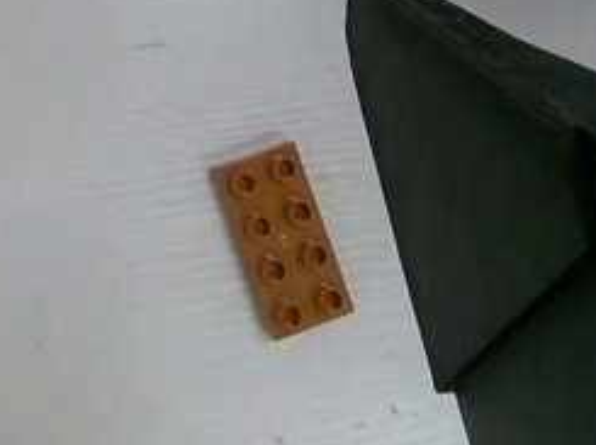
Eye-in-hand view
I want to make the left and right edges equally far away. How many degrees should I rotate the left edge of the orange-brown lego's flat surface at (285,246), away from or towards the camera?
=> Turn it away from the camera by 16 degrees
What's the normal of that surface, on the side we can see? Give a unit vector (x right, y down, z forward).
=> x=0.29, y=0.09, z=-0.95
